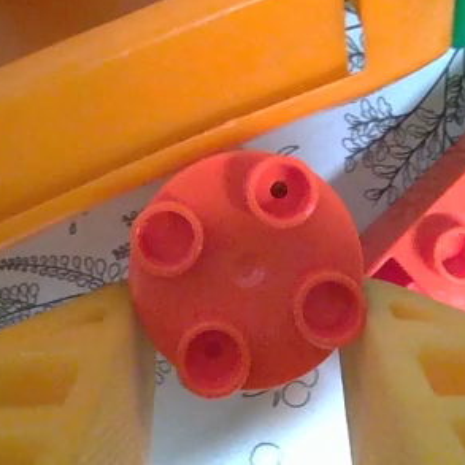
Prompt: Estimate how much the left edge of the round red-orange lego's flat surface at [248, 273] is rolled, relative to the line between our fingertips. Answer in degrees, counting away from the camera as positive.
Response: -5

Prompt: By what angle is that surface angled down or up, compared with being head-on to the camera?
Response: Down by 8 degrees

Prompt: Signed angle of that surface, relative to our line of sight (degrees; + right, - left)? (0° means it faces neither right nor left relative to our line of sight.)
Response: 5

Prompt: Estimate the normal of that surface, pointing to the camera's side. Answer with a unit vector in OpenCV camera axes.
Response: x=0.06, y=0.08, z=-1.00

